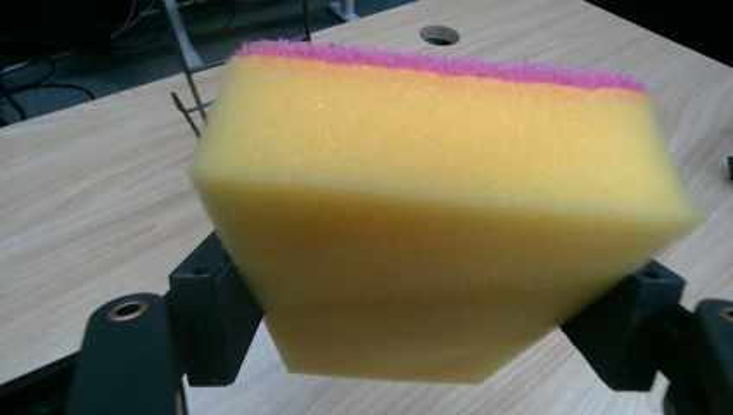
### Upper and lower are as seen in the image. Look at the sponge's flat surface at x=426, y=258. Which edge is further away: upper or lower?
the lower edge

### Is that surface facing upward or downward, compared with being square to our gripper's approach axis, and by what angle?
downward by 36 degrees

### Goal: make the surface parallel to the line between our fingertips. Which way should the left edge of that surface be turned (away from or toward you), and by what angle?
turn it toward me by 3 degrees

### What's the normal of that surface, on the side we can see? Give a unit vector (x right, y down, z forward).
[-0.05, 0.80, -0.60]

